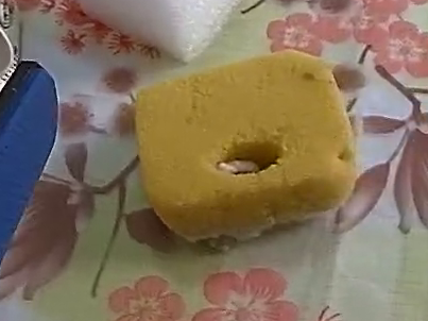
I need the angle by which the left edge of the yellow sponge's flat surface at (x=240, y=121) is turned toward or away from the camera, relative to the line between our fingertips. 5° away
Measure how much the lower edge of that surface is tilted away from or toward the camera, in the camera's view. 33° toward
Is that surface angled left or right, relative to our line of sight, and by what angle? 7° left
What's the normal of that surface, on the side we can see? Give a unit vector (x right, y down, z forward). x=-0.13, y=-0.49, z=-0.86
